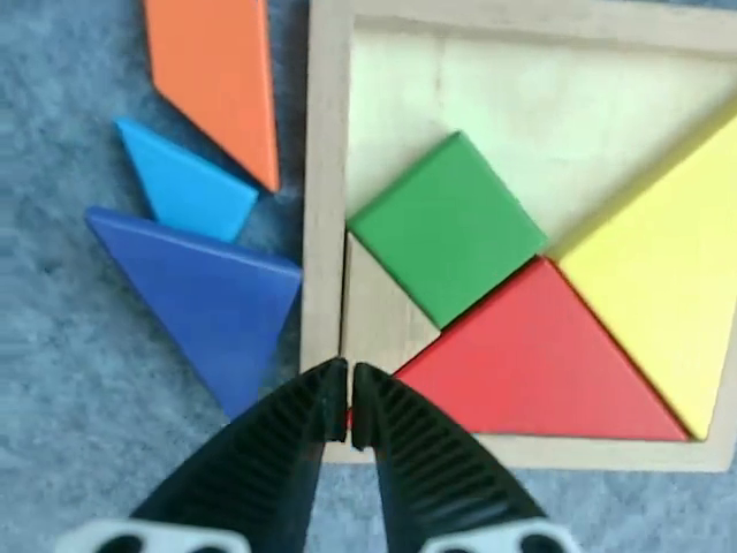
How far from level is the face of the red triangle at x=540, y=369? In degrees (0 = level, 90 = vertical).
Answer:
1°
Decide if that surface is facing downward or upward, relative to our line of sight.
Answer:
Down
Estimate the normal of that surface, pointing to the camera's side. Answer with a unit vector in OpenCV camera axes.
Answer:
(0.04, 0.25, -0.97)
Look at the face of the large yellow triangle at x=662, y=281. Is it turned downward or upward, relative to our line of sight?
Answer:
Down
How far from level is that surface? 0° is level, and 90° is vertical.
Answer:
2°
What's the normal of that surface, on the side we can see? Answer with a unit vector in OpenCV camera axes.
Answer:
(0.06, 0.23, -0.97)
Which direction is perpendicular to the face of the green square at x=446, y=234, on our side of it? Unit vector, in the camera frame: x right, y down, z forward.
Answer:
(0.03, 0.23, -0.97)
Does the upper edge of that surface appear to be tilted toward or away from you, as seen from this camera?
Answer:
Toward
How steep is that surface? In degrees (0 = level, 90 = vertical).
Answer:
1°
